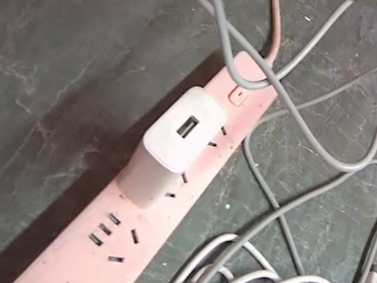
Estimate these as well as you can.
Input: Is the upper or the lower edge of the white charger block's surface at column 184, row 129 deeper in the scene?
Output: Upper.
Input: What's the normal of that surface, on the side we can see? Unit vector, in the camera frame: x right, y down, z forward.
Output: [0.31, -0.37, -0.88]
